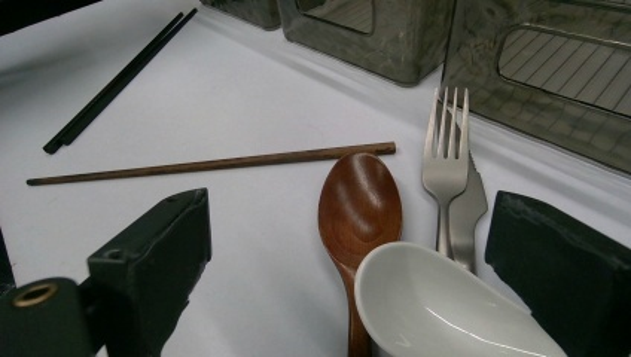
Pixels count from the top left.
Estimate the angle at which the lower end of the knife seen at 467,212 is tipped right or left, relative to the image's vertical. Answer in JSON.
{"direction": "left", "degrees": 11}
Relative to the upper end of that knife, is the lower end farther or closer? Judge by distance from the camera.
Closer
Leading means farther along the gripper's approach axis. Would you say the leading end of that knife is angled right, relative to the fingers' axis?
Yes
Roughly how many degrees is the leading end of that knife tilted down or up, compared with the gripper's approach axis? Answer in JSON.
{"direction": "up", "degrees": 34}
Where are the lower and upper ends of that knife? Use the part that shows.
457,269 and 478,156
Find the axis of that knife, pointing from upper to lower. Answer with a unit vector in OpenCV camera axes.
x=-0.41, y=0.71, z=-0.58
